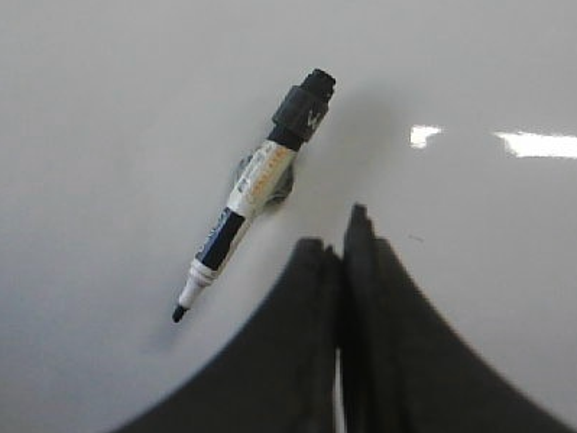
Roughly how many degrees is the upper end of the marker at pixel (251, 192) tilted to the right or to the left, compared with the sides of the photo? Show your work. Ends: upper (324, 72); lower (172, 320)
Result: 32° to the right
